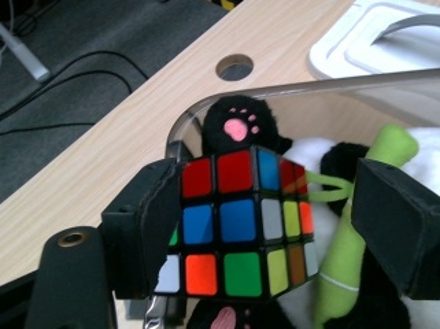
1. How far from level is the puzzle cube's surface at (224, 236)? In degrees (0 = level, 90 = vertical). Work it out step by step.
Normal (right, down, forward): [-0.54, -0.22, -0.81]
Up: [-0.22, -0.50, -0.84]
Result: 24 degrees
